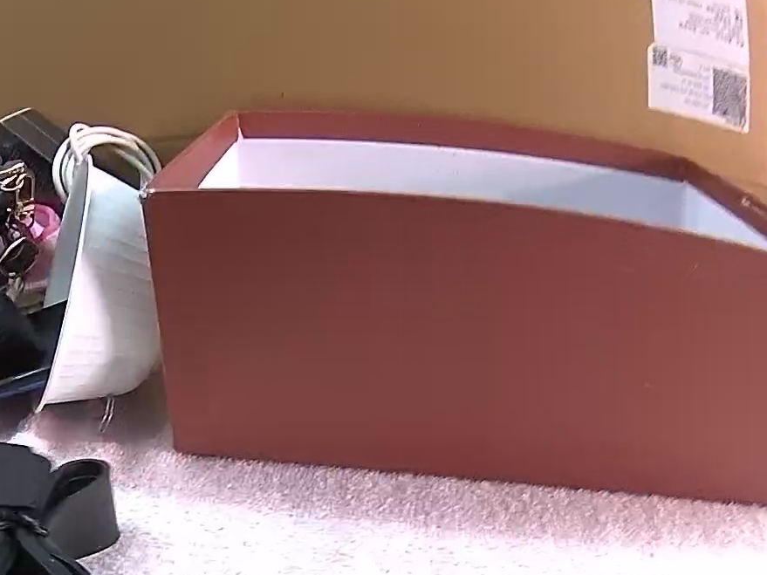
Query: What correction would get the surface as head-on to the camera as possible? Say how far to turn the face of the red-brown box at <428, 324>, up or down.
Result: Turn it up by 28 degrees.
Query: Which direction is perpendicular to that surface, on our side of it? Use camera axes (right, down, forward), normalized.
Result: [0.03, 0.42, -0.90]
